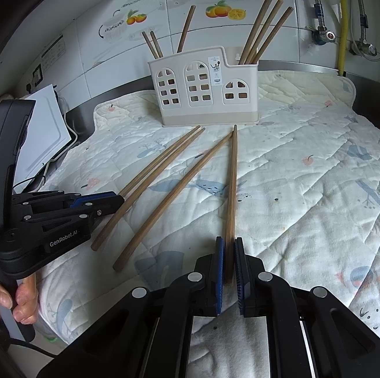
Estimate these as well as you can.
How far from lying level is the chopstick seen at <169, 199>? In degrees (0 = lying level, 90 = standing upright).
1°
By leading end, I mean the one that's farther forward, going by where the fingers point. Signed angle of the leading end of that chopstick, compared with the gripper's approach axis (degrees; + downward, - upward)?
-33
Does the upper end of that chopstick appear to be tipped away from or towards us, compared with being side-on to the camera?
Away from us
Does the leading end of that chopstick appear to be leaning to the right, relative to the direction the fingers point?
Yep
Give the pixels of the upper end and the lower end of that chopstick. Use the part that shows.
<230, 132> and <114, 269>
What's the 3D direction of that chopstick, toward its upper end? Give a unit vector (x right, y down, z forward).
[0.54, -0.64, 0.54]
